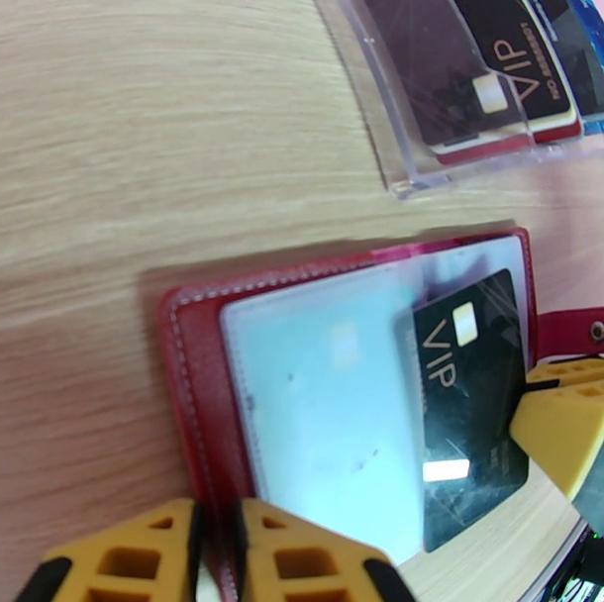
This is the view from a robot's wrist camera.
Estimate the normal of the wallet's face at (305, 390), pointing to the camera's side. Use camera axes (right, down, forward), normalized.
(0.46, -0.03, -0.89)
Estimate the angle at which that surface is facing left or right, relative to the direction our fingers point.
Right by 16°.
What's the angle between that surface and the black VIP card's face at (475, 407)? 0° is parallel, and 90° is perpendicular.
7°.
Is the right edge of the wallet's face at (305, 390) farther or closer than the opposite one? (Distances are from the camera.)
Farther.
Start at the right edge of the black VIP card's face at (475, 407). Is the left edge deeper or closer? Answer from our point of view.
Closer.
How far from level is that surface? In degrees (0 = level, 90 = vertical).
11°.
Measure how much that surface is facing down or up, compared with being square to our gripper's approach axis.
Up by 25°.
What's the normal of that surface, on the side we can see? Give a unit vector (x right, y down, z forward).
(0.35, 0.02, -0.94)
